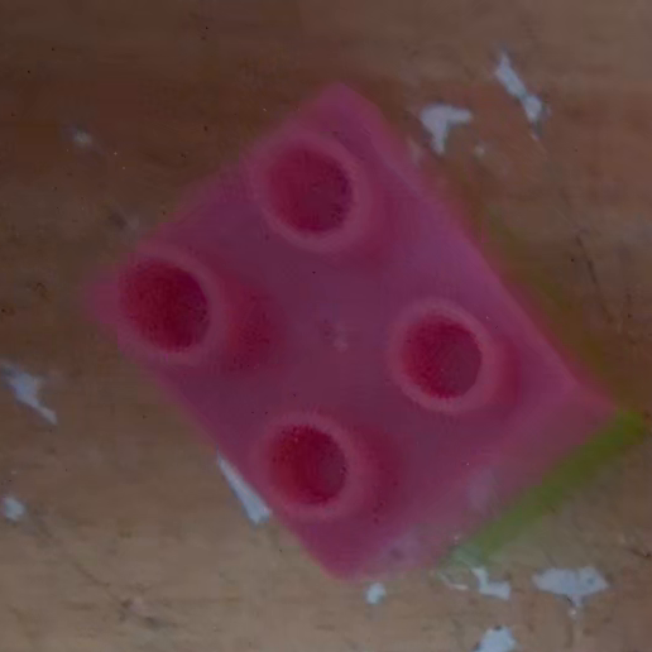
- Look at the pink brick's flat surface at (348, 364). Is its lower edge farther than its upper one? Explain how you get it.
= Normal (right, down, forward): x=-0.46, y=-0.16, z=-0.87
Result: no
